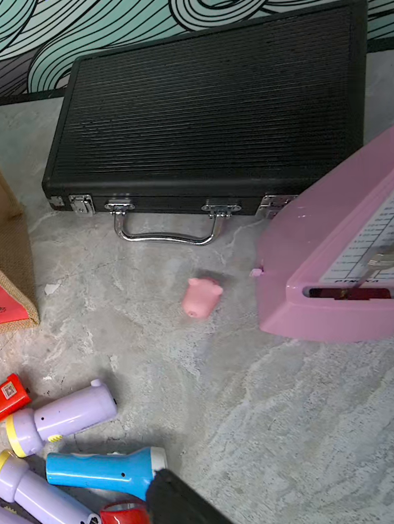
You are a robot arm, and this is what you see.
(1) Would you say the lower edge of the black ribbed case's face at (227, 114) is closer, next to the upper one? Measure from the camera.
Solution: yes
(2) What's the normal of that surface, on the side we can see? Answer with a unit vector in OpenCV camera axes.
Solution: x=0.07, y=-0.43, z=-0.90
